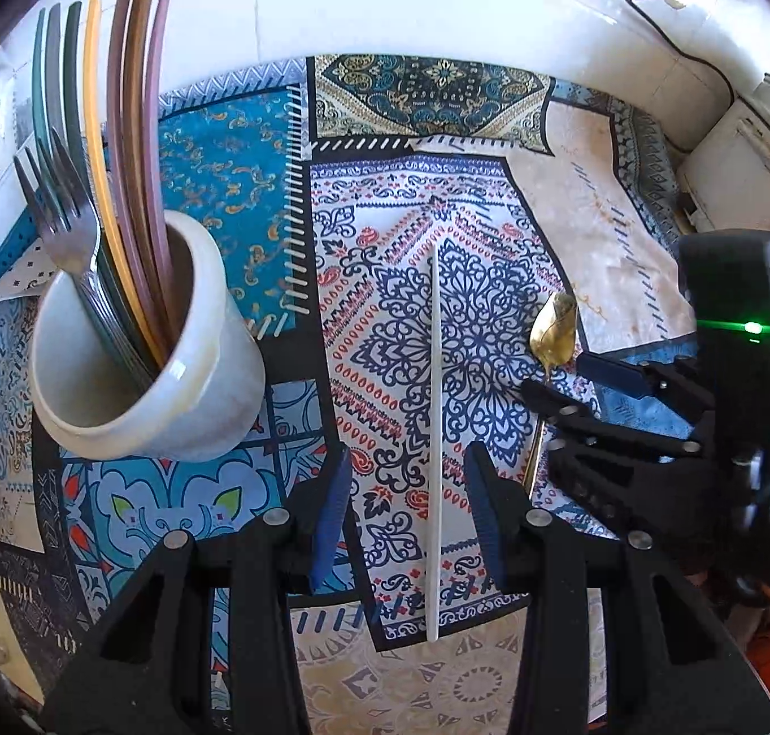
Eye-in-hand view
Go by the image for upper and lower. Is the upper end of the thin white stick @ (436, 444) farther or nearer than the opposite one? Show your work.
Ends: upper (434, 244); lower (430, 641)
Axis, lower to upper (right, down, forward): (0.05, -0.95, 0.32)
Result: Farther.
